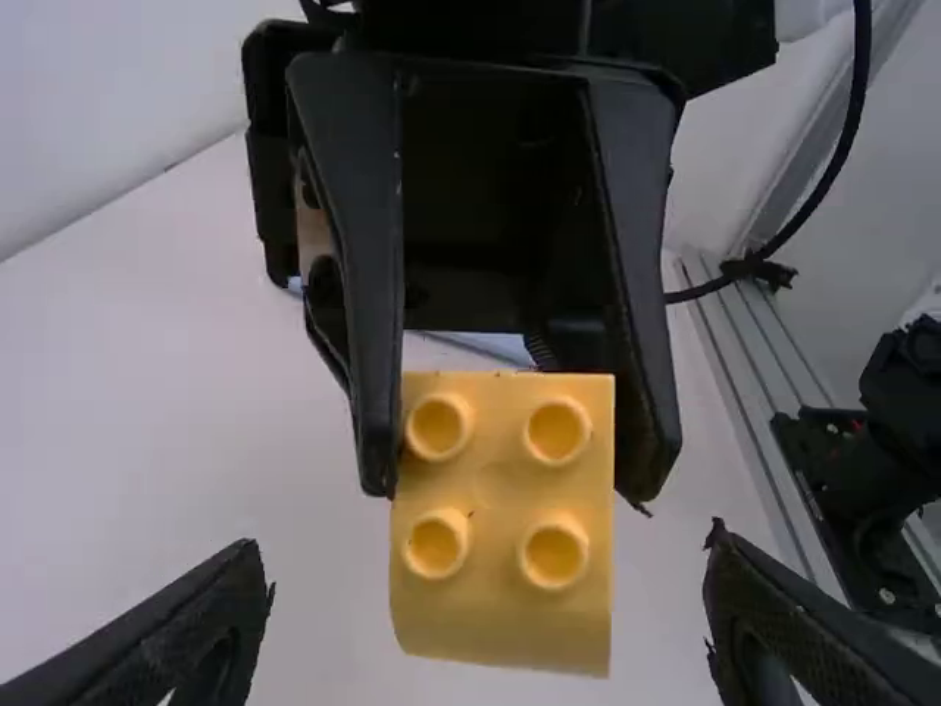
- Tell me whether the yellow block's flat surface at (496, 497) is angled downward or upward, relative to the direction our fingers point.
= Up
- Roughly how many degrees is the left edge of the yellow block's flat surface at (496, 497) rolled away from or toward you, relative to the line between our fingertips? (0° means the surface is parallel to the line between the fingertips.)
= 6 deg away
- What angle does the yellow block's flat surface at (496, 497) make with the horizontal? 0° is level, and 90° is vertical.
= 54 deg
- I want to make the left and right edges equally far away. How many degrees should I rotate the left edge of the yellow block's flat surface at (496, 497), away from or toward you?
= Turn it 5 deg toward me
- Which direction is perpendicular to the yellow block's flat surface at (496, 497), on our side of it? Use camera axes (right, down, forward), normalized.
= (-0.13, -0.07, -0.99)
